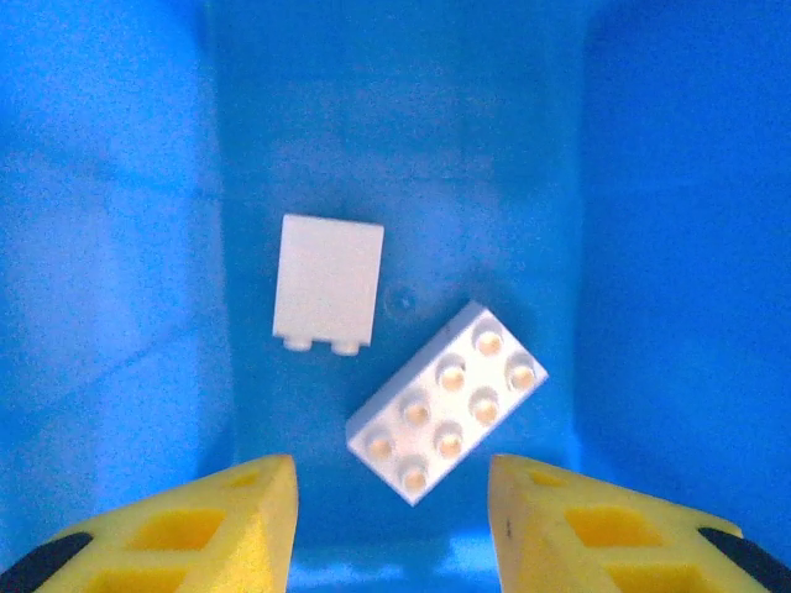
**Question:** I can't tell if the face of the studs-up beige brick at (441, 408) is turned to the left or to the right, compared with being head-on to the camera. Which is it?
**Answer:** To the right

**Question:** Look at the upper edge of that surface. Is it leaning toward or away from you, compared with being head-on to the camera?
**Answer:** Toward me

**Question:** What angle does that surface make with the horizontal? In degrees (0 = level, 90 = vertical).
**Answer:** 1 degree

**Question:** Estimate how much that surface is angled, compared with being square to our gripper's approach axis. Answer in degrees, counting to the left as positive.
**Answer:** -6

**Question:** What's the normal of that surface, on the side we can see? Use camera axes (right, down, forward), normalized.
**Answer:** [0.11, 0.13, -0.99]

